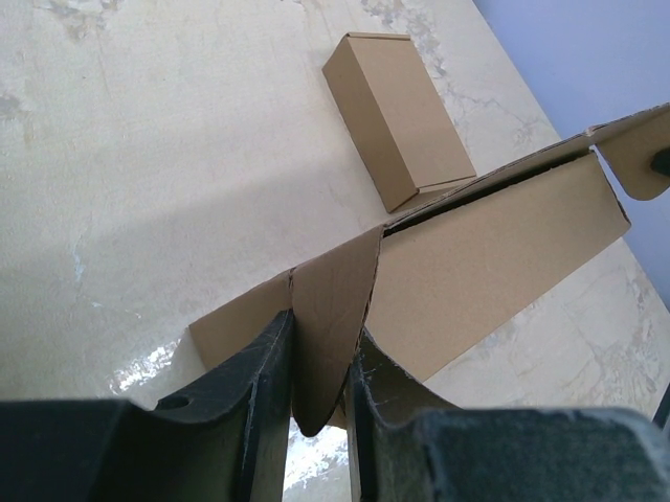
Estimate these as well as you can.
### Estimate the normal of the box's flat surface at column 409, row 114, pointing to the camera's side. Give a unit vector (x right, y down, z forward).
(0.44, -0.32, -0.84)

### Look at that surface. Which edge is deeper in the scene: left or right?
The right edge

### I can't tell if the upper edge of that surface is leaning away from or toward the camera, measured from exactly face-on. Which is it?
Away

